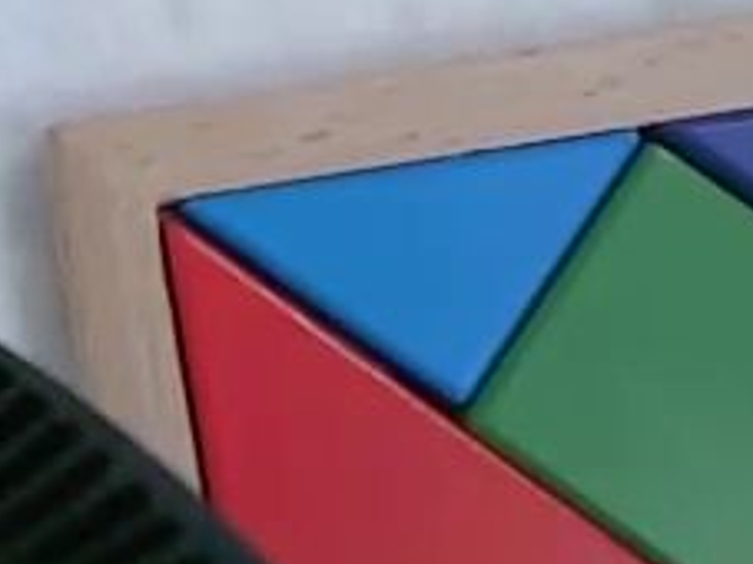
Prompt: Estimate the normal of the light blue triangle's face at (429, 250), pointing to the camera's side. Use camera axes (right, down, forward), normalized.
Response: x=0.25, y=-0.05, z=-0.97

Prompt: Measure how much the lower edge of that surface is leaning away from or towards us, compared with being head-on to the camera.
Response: 4 degrees towards

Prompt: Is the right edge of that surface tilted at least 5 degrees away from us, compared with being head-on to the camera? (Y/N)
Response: Y

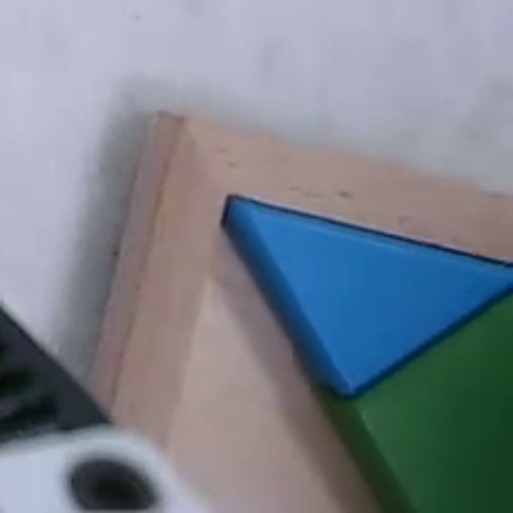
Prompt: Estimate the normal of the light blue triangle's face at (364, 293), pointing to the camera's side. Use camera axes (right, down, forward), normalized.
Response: x=0.48, y=0.19, z=-0.86

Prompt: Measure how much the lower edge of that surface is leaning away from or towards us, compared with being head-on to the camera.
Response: 14 degrees away

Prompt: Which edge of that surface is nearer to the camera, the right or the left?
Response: left

